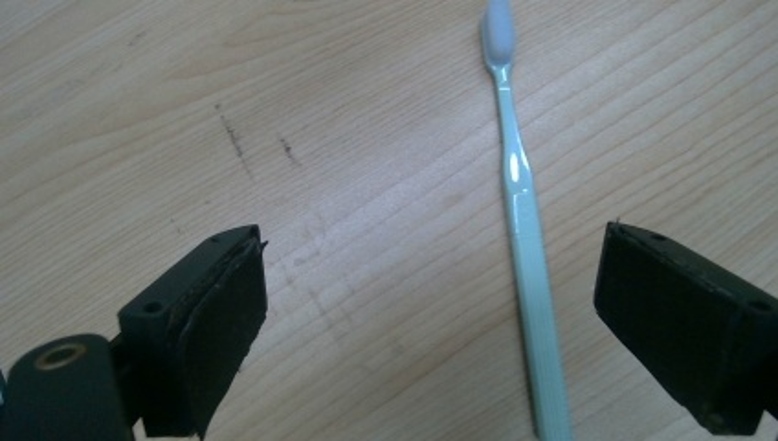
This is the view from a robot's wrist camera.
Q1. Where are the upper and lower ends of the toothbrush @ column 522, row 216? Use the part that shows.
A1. column 488, row 1 and column 556, row 440

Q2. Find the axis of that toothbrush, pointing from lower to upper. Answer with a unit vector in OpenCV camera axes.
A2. [-0.11, -0.99, 0.12]

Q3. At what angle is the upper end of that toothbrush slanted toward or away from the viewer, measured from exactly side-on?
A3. 6° away

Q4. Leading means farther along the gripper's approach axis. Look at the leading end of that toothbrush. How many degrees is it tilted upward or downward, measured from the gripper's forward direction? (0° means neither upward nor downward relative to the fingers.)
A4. 66° up

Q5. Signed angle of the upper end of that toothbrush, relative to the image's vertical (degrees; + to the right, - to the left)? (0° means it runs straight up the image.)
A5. -9

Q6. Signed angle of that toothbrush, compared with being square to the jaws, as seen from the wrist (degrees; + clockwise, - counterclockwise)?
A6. -7

